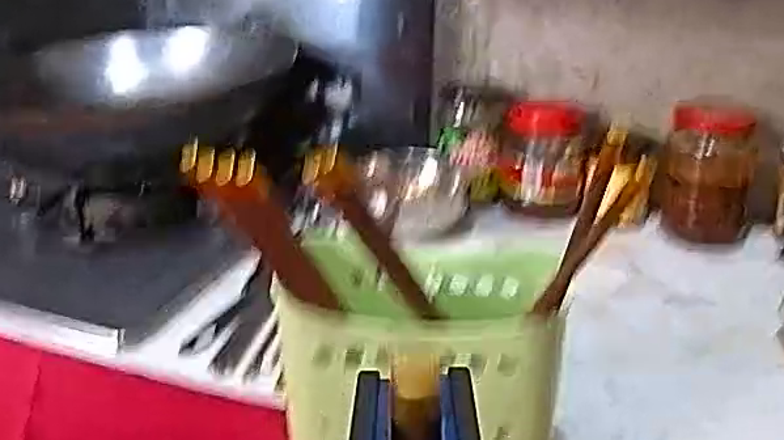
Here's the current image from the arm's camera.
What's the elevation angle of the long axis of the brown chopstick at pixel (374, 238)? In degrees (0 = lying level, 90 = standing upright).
55°
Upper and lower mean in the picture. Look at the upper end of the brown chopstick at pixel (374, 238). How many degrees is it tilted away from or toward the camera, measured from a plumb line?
26° toward the camera
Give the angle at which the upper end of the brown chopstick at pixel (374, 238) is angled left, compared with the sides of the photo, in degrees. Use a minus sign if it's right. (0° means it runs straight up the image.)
35
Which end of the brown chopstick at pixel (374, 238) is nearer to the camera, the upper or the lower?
the upper end
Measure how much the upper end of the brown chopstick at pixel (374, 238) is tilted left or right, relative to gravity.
26° left
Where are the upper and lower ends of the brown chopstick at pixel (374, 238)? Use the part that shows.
(314, 152) and (435, 325)
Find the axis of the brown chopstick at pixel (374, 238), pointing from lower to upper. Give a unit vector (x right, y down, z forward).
(-0.39, -0.60, -0.70)
